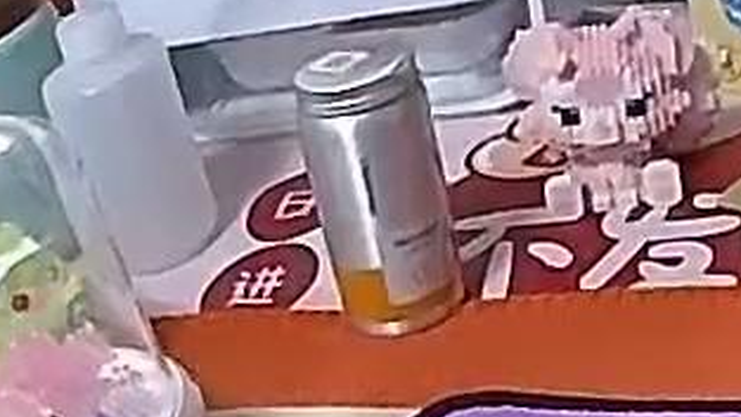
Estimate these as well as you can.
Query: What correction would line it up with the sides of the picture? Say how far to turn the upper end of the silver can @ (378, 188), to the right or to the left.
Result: Turn it 11° right.
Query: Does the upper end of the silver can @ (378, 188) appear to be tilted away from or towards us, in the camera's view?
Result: Towards.
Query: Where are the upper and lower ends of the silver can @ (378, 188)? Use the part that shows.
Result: (351, 44) and (408, 332)
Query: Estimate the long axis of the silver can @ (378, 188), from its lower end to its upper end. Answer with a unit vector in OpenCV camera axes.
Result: x=-0.20, y=-0.91, z=-0.37
